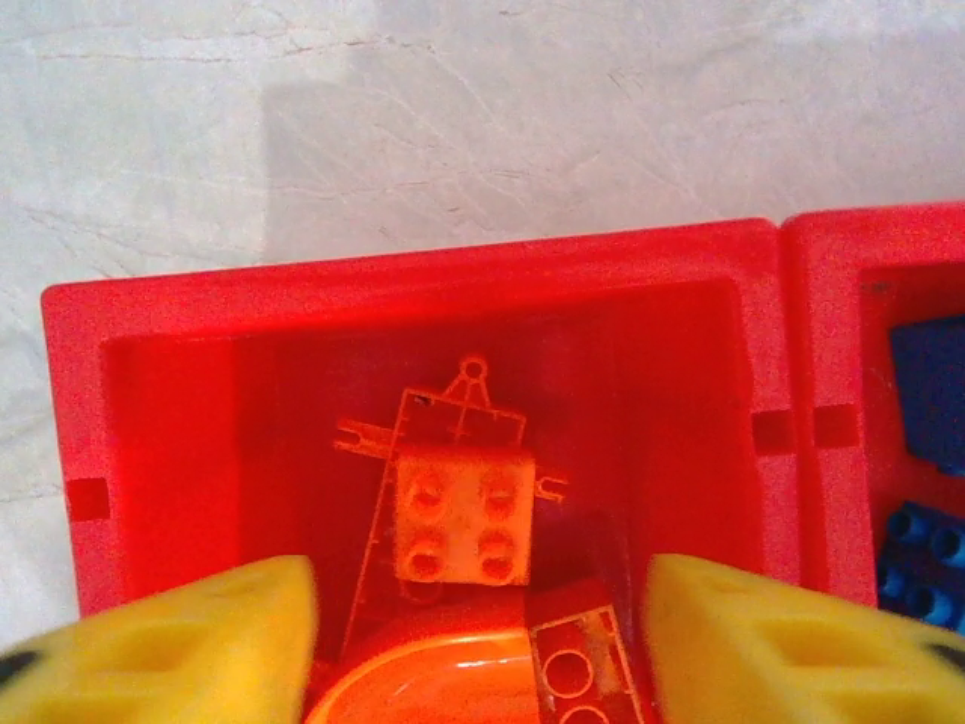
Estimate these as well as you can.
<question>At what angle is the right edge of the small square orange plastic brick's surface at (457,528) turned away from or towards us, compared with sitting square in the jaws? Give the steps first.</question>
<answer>Normal (right, down, forward): x=0.00, y=0.04, z=-1.00
Line between the fingertips: x=1.00, y=-0.01, z=0.01
Result: 1° towards us</answer>
